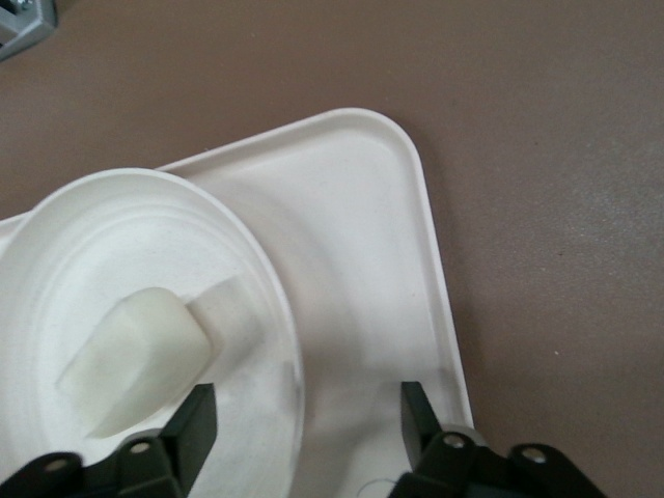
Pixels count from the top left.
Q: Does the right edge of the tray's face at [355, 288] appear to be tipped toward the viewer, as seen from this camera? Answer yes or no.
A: yes
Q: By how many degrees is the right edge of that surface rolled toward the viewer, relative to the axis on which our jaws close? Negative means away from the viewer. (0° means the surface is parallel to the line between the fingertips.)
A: 19
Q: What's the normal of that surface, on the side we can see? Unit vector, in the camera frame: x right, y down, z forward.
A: (-0.32, -0.09, -0.94)
